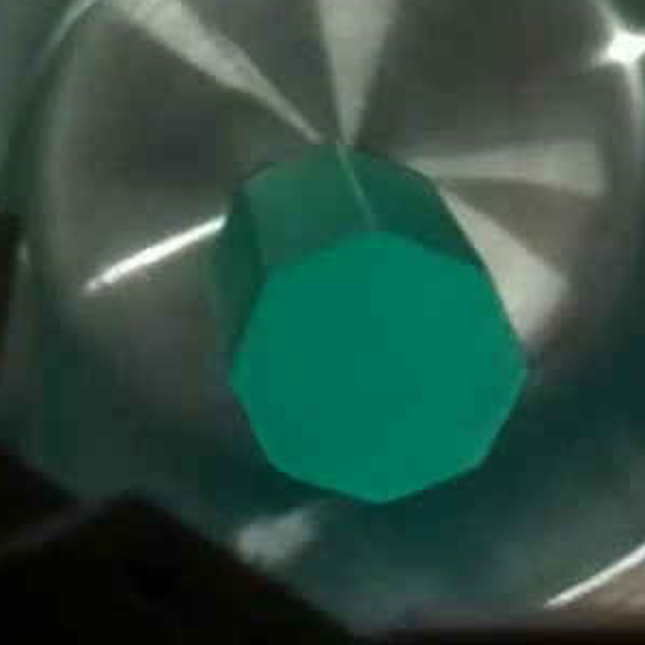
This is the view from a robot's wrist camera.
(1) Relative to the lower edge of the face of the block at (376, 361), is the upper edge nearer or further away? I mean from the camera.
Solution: nearer
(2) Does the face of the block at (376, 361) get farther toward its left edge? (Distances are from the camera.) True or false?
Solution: false
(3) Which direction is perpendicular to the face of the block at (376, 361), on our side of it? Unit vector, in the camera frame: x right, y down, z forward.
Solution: [0.13, 0.39, -0.91]
